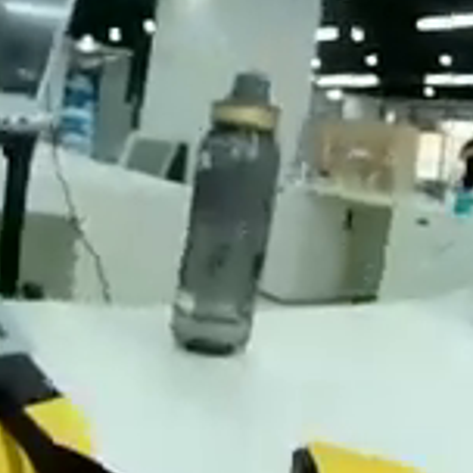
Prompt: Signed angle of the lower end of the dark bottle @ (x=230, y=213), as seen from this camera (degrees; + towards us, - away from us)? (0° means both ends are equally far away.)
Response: -5

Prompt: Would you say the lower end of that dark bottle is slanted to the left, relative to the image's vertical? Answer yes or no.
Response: yes

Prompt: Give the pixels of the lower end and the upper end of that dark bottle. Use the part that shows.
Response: (x=202, y=353) and (x=255, y=72)

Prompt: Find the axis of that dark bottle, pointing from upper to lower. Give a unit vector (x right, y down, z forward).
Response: x=-0.18, y=0.98, z=0.11

